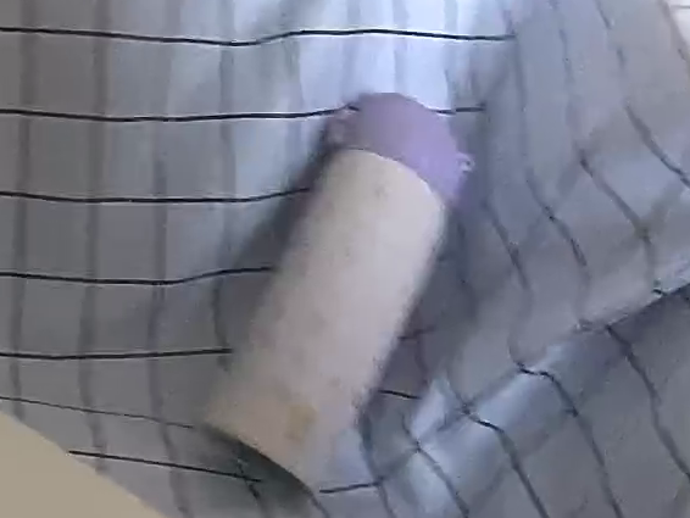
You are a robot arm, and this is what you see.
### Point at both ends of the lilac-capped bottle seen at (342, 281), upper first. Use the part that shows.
(415, 100) and (257, 458)

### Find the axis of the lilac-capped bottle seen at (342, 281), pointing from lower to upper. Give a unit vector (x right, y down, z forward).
(0.40, -0.82, 0.42)

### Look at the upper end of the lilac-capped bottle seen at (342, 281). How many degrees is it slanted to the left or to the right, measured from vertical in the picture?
24 degrees right

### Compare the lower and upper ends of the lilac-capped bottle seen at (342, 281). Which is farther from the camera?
Upper

